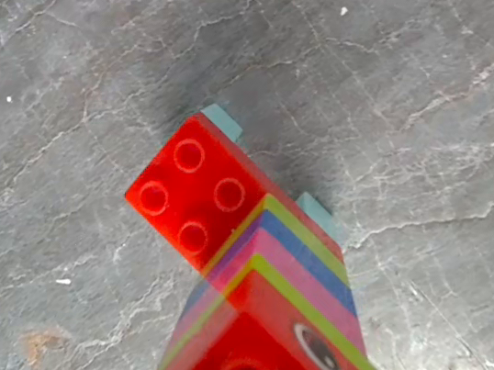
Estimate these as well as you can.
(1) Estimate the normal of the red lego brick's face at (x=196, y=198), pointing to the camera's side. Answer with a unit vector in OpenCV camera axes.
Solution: (-0.08, 0.11, -0.99)
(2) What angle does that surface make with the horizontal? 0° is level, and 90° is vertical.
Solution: 4 degrees.
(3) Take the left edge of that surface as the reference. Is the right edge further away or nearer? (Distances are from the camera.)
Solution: Nearer.
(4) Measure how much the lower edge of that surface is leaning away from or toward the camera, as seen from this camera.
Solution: Away by 7 degrees.
